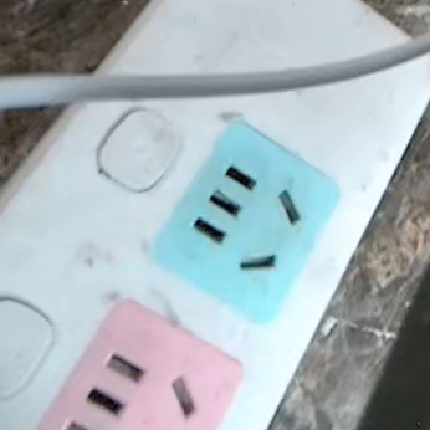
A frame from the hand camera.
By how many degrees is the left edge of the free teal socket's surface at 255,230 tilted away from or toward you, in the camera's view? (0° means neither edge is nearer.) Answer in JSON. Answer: {"direction": "toward", "degrees": 16}
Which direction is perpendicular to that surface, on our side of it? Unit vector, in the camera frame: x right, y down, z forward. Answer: x=0.23, y=-0.03, z=-0.97
